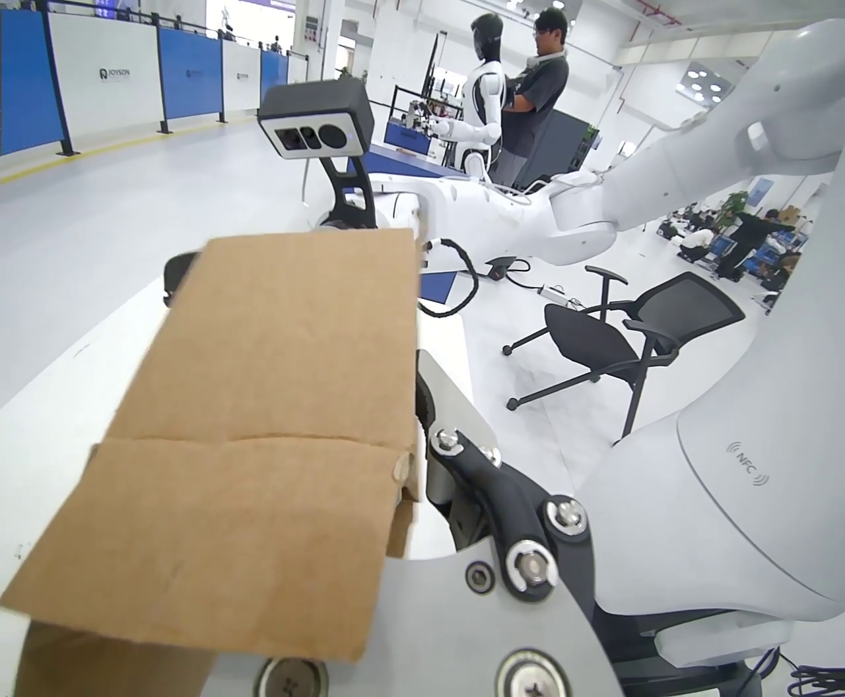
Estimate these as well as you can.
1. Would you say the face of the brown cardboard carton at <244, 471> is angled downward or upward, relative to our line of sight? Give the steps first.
Normal (right, down, forward): (0.06, -0.62, -0.78)
Result: up
